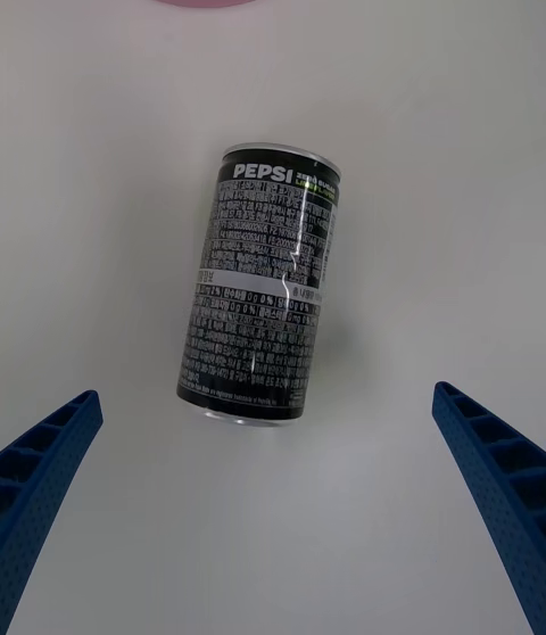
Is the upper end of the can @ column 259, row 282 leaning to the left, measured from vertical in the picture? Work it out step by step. Ends: upper column 286, row 146; lower column 232, row 421
Result: nope
